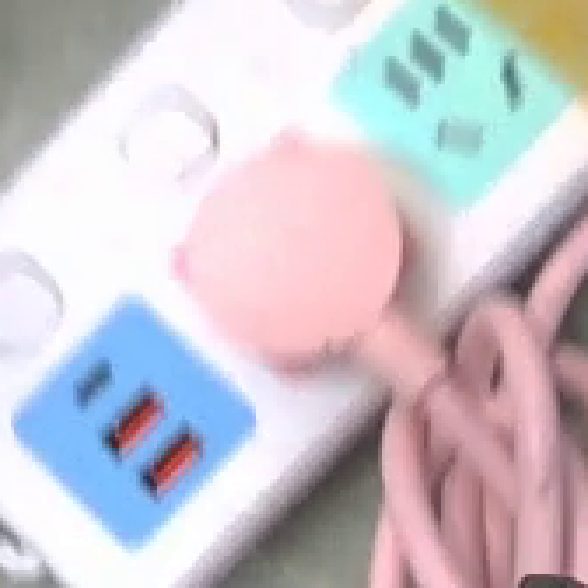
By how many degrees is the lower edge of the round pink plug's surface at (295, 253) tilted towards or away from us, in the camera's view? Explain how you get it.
Normal (right, down, forward): x=-0.10, y=-0.13, z=-0.99
Result: 9 degrees towards us.
